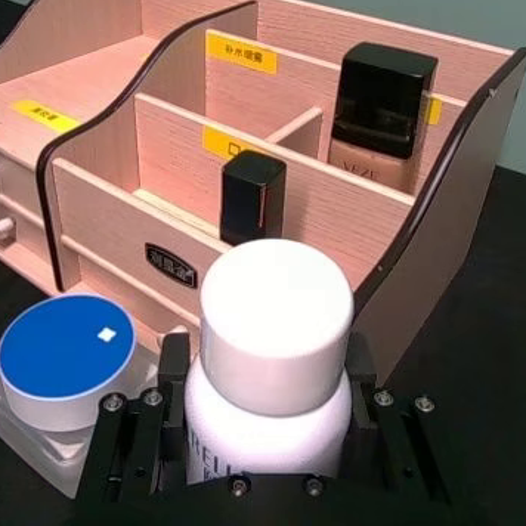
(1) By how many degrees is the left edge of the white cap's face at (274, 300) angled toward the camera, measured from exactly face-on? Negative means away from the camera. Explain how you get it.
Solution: Normal (right, down, forward): [0.02, -0.70, -0.72]
Result: 3
